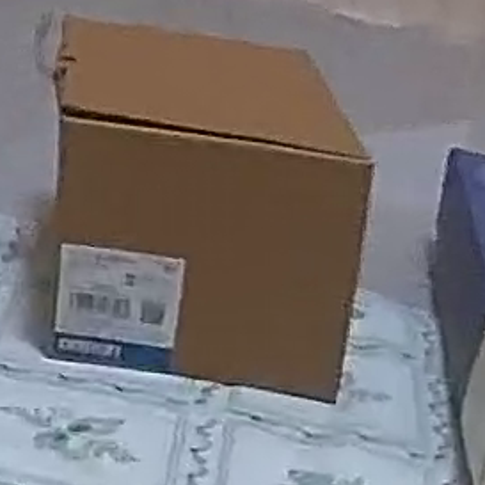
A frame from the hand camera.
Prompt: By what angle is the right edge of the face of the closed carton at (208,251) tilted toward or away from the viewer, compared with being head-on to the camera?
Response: 3° away from the viewer

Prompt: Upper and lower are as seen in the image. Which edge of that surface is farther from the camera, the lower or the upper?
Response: The lower edge

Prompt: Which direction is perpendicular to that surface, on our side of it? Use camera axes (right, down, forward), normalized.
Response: (0.08, 0.30, -0.95)

